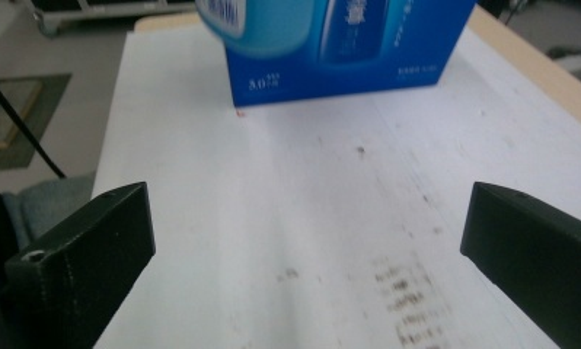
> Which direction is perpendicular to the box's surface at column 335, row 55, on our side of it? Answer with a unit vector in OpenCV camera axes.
(0.19, 0.78, -0.60)
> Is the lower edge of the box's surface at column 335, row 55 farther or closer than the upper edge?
farther
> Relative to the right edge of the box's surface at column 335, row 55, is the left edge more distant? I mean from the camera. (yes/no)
no
